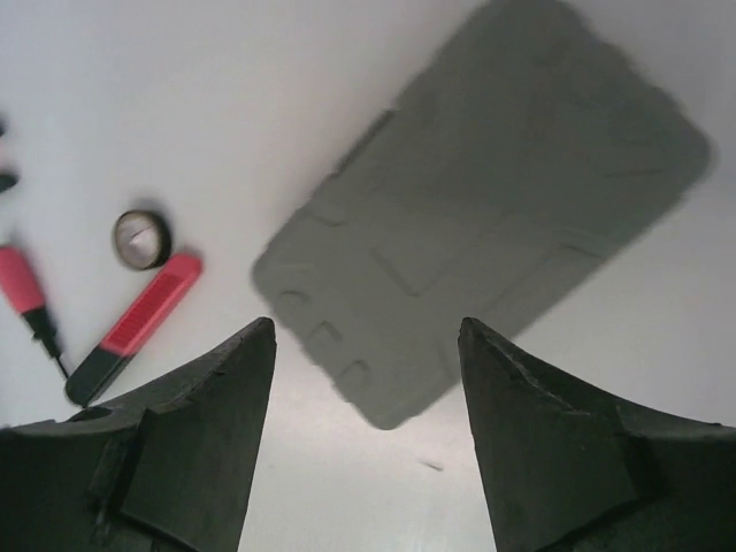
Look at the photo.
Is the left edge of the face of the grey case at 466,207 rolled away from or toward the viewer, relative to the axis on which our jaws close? Away
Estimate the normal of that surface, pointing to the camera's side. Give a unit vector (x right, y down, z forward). [-0.30, 0.12, -0.95]
